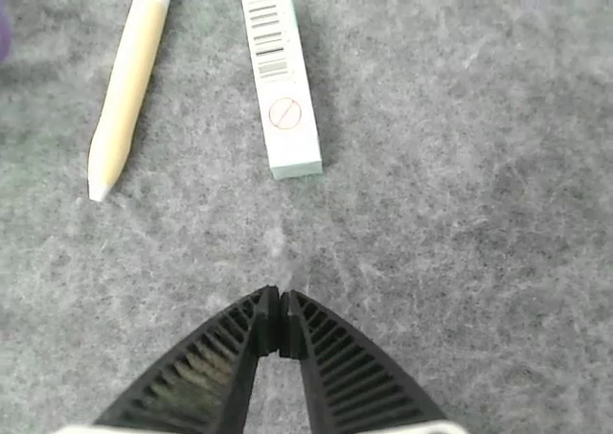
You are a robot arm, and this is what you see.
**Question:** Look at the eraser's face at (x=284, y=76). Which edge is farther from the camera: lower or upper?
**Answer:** Upper

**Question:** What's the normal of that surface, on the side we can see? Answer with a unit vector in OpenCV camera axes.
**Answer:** x=-0.08, y=-0.16, z=-0.98

